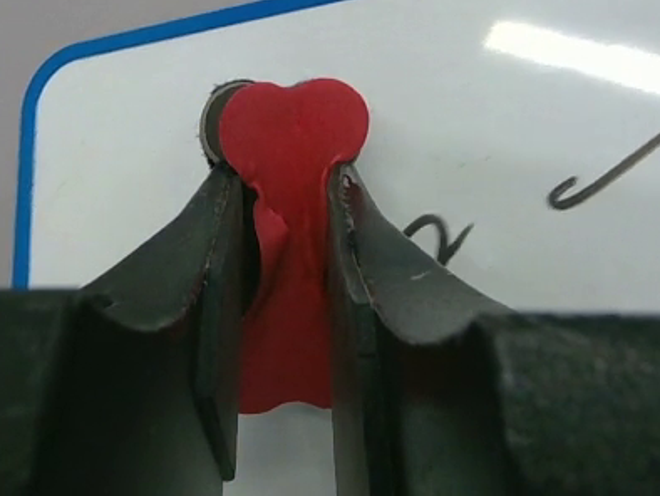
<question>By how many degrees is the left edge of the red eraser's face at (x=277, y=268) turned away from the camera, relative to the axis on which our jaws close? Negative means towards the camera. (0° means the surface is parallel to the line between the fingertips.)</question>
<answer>-1</answer>
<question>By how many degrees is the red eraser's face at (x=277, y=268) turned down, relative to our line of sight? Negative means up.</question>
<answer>4</answer>
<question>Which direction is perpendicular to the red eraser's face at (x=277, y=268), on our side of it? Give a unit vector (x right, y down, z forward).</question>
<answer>(0.07, 0.04, -1.00)</answer>
